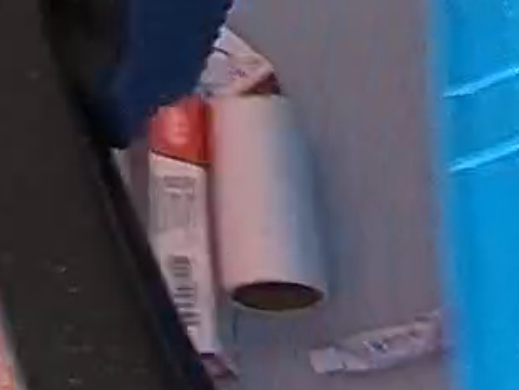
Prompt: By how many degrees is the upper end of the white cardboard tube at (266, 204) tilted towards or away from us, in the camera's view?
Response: 26 degrees away

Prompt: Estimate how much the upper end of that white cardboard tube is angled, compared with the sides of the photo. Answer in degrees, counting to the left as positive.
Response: 6

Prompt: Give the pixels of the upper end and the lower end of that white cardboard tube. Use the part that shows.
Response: (256, 94) and (279, 312)

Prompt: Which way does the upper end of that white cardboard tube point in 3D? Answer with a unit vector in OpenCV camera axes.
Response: x=-0.03, y=-0.90, z=0.44

